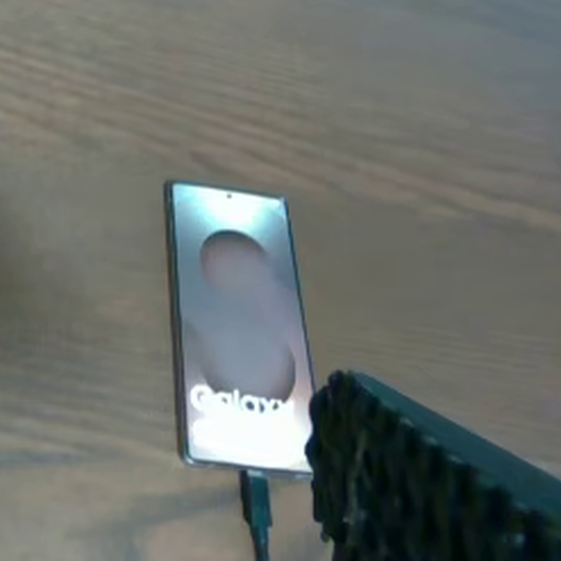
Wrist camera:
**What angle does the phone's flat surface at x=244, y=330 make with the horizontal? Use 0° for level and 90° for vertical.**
2 degrees

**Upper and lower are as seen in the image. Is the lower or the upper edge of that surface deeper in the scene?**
upper

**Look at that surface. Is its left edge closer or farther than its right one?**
closer

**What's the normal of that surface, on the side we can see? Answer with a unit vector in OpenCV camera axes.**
x=0.51, y=-0.36, z=-0.78

